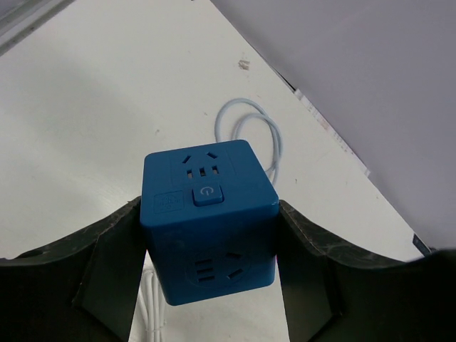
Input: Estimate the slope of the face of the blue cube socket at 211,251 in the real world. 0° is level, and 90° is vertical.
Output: 44°
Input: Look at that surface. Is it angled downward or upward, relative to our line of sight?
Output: downward
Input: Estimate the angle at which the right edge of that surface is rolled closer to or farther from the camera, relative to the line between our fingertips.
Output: 11° farther from the camera
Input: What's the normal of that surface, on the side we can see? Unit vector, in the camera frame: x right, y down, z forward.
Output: (0.19, 0.52, -0.83)
